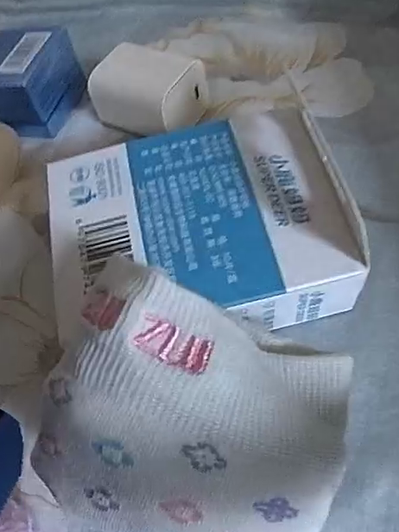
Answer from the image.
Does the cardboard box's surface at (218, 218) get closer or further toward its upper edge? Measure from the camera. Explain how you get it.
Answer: Normal (right, down, forward): (-0.12, -0.47, -0.88)
Result: Further
